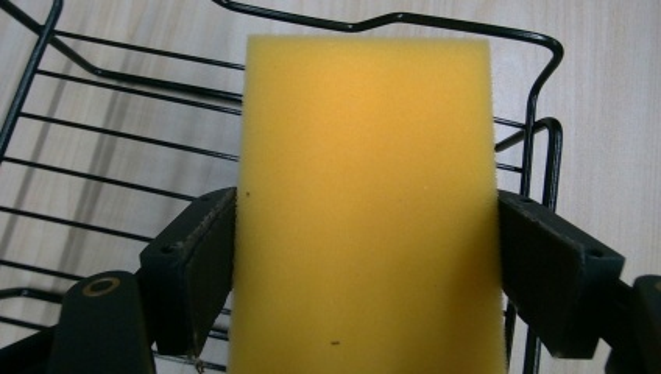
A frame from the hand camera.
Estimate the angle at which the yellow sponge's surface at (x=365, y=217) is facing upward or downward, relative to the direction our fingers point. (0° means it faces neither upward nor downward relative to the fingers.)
Upward by 23°.
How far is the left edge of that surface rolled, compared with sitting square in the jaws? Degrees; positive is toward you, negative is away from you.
1
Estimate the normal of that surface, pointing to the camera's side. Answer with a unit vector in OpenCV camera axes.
(0.02, -0.09, -1.00)
